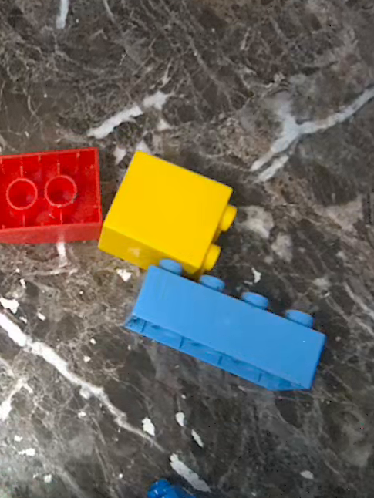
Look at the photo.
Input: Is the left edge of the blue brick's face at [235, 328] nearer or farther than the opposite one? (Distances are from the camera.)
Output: nearer
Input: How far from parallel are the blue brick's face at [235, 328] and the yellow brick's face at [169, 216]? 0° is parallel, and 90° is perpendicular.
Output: 0 degrees
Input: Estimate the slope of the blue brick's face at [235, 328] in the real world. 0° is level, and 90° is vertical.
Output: 0 degrees
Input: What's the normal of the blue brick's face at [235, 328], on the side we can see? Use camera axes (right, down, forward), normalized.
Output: (0.22, -0.25, -0.94)
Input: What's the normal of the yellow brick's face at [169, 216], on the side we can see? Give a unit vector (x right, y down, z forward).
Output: (0.22, -0.24, -0.95)
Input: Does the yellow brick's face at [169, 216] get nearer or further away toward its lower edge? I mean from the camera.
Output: nearer
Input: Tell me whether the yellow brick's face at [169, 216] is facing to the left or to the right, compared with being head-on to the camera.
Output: right
